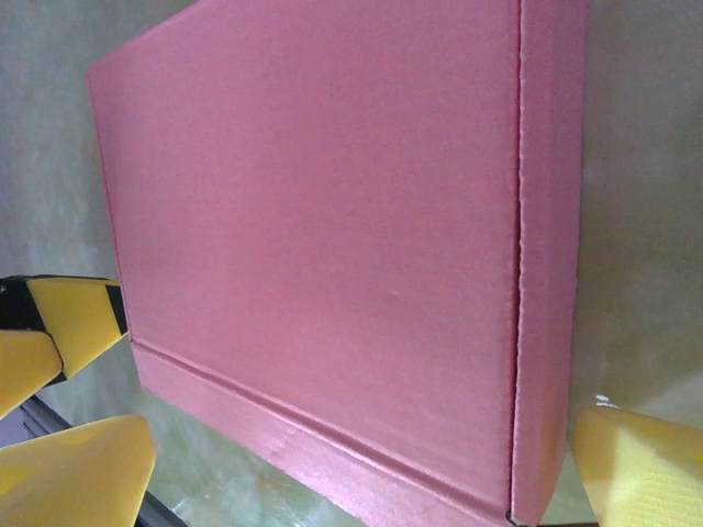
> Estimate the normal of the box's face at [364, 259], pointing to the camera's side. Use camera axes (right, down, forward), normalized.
(-0.65, 0.17, -0.74)
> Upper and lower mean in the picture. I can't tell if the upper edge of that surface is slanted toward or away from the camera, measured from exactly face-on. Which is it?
Toward the camera
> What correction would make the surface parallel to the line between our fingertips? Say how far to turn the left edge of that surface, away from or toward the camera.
Turn it toward the camera by 39 degrees
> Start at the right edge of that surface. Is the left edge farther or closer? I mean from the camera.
Farther
